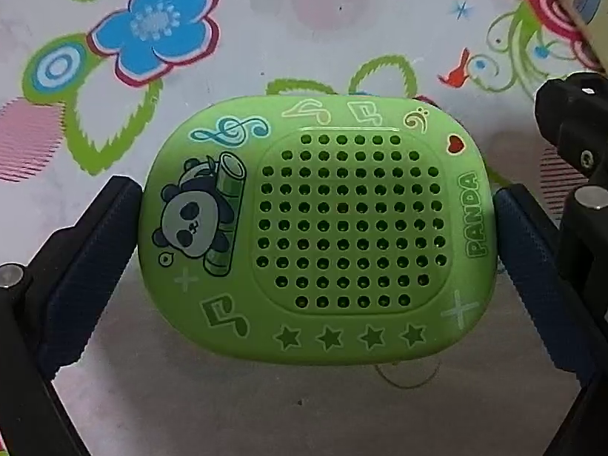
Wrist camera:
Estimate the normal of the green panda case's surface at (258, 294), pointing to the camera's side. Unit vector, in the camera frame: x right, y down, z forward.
[-0.02, -0.26, -0.97]
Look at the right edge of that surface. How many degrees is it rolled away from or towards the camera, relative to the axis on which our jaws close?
Towards by 1 deg
